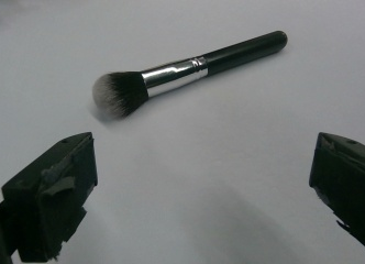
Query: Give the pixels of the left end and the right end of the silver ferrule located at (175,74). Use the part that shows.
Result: (144,82) and (206,65)
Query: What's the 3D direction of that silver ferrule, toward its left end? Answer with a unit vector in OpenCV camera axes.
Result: x=-0.93, y=0.31, z=-0.22
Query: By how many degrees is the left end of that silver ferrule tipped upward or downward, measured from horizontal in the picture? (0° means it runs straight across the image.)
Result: 15 deg down
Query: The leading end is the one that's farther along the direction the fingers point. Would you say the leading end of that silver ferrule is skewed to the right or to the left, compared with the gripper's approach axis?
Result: right
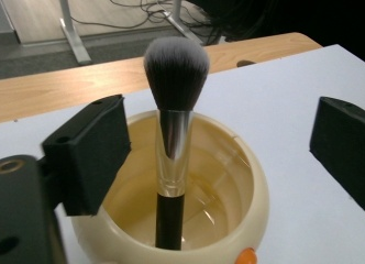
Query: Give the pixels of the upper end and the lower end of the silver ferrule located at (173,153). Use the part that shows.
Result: (174,110) and (171,196)
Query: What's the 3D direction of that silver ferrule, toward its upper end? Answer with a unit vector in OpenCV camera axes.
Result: x=0.05, y=-0.97, z=-0.25
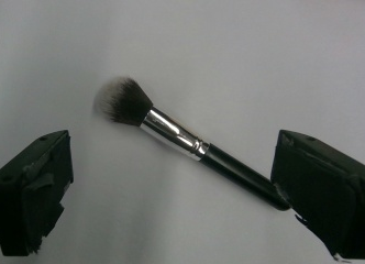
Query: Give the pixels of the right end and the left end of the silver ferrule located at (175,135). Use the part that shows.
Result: (204,154) and (146,115)
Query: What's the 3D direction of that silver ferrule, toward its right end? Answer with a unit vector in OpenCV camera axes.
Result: x=0.81, y=0.55, z=0.18
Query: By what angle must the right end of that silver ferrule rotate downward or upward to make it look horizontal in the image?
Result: turn it 34 deg up
